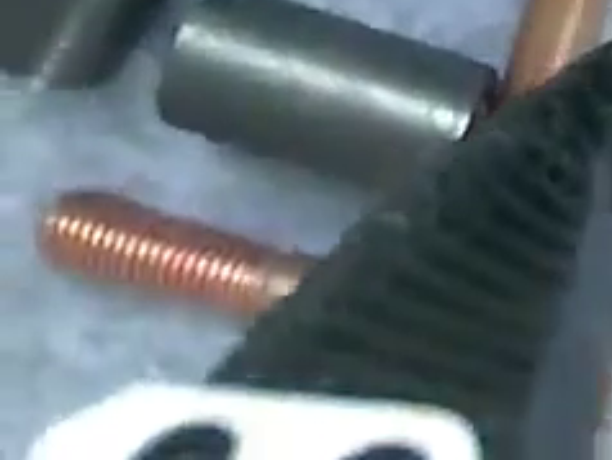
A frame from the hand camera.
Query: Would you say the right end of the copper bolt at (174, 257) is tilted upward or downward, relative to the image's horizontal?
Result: Down.
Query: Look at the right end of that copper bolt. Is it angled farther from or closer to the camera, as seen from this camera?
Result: Closer.
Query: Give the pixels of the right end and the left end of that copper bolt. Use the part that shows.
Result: (297, 294) and (44, 216)
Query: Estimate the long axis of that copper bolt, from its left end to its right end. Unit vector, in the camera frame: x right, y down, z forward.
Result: (0.89, 0.33, -0.32)
